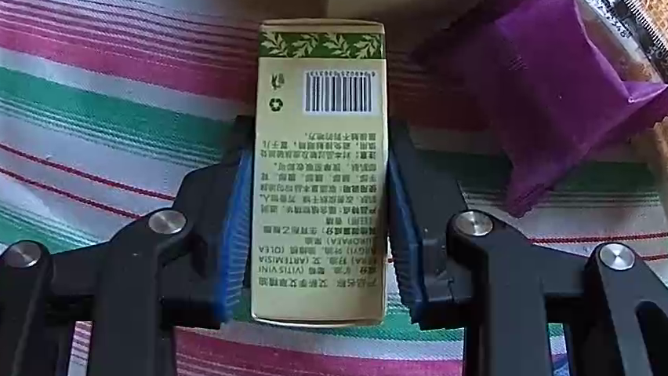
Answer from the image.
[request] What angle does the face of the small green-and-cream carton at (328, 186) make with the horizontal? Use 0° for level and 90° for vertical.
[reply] 3°.
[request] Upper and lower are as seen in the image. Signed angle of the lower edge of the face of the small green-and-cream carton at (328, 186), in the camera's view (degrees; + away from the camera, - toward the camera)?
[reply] -3
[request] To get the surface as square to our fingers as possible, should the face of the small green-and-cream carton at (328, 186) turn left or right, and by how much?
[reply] 0°.
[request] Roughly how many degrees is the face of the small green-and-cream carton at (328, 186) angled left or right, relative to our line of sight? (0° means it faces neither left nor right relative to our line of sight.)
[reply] Right by 1°.
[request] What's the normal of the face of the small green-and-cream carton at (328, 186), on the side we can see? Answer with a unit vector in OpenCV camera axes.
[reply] x=0.03, y=-0.05, z=-1.00
